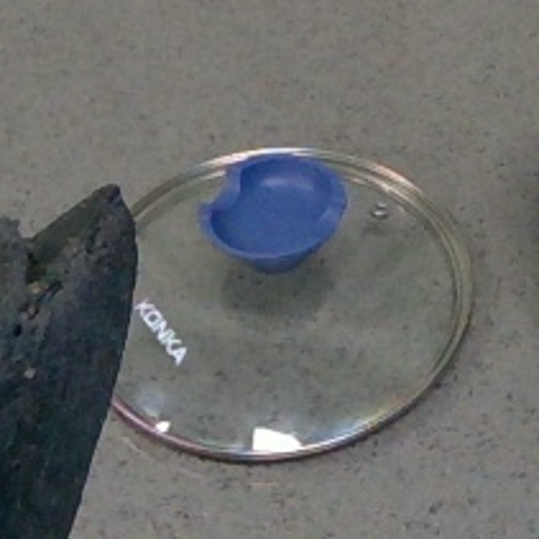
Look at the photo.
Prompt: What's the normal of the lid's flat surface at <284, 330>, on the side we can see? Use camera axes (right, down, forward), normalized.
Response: x=-0.06, y=-0.69, z=-0.72

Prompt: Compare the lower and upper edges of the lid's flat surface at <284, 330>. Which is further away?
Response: Upper

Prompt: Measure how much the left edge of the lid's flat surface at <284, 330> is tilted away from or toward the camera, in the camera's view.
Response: Away by 4°

